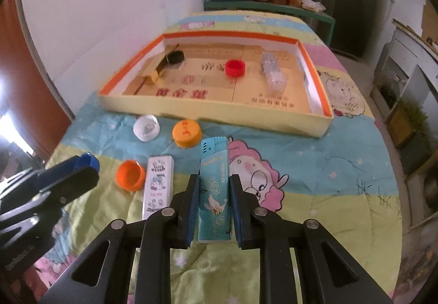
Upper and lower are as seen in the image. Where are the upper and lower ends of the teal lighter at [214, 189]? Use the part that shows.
[213, 136] and [214, 242]
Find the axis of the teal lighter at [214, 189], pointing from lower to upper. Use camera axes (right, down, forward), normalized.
[-0.02, -0.88, 0.47]
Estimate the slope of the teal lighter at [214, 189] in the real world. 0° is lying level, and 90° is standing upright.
4 degrees
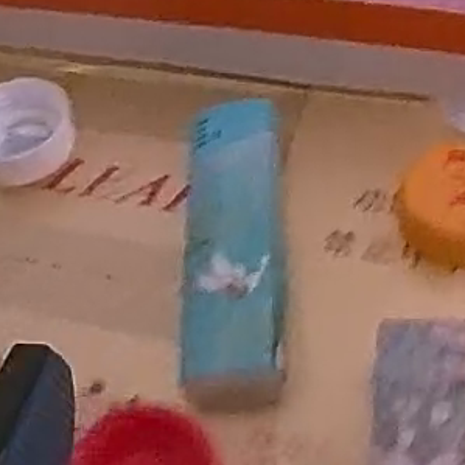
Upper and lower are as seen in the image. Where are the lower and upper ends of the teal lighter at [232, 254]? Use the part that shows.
[228, 410] and [238, 97]
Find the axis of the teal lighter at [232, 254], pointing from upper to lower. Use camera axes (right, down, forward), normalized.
[-0.03, 0.80, -0.60]
